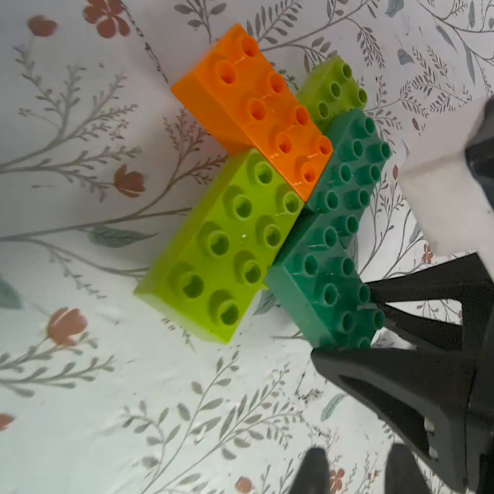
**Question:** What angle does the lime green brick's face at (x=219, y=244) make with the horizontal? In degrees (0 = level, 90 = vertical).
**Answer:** 8 deg

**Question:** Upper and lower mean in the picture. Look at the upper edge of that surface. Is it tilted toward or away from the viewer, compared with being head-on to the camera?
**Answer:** away

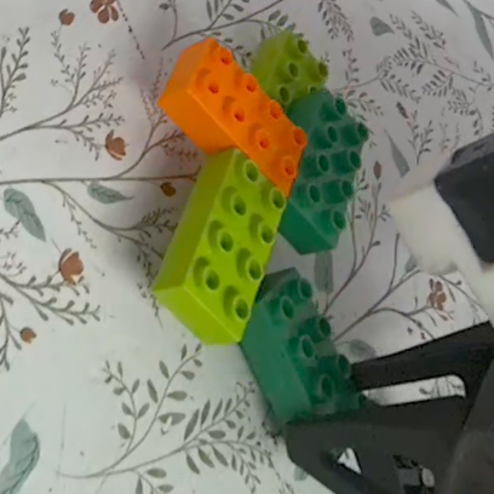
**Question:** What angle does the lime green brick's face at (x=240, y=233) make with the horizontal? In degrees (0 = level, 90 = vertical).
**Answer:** 4 deg

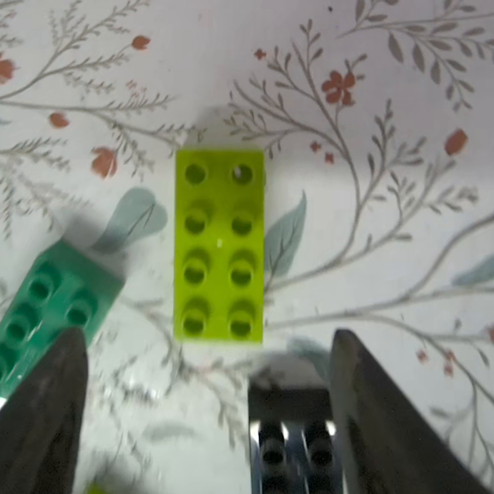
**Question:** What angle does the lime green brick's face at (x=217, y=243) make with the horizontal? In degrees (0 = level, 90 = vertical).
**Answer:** 3 deg

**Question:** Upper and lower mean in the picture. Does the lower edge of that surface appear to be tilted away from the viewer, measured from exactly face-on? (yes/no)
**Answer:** yes

